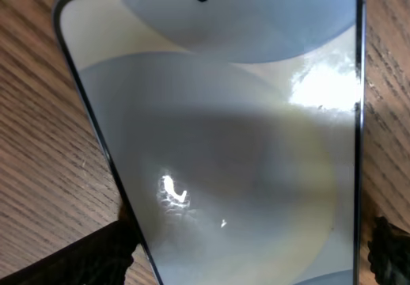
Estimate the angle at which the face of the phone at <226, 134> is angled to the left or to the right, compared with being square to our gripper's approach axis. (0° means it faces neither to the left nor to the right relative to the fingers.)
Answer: 1 degree right
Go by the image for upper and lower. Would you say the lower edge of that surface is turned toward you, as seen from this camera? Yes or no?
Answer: no
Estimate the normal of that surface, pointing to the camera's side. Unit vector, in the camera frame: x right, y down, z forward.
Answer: x=-0.15, y=0.39, z=-0.91
